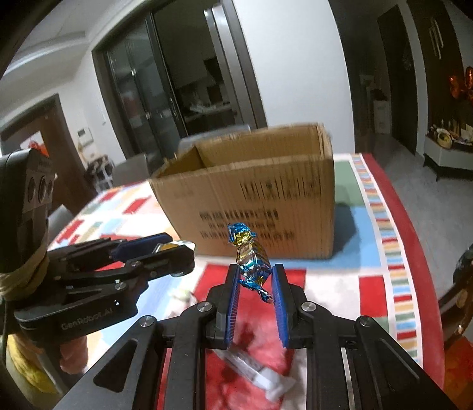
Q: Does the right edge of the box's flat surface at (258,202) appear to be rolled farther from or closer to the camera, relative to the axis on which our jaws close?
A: closer
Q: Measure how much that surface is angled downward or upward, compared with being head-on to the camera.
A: 37 degrees down
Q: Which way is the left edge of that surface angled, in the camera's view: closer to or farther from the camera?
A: farther
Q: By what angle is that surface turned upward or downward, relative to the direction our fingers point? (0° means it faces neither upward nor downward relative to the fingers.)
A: 27 degrees down
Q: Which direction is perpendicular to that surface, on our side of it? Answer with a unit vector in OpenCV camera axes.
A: (-0.30, 0.61, -0.74)
